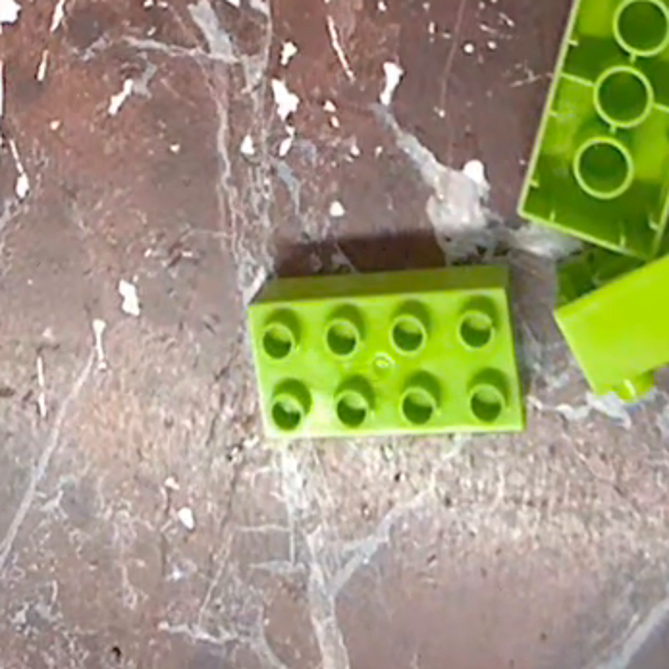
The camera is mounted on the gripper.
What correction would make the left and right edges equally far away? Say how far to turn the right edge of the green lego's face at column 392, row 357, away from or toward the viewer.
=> Turn it 8 degrees away from the viewer.
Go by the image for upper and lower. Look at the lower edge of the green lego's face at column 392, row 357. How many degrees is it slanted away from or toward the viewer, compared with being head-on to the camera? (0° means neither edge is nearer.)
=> 18 degrees away from the viewer.
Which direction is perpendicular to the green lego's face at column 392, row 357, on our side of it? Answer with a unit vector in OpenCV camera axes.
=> x=-0.18, y=0.29, z=-0.94
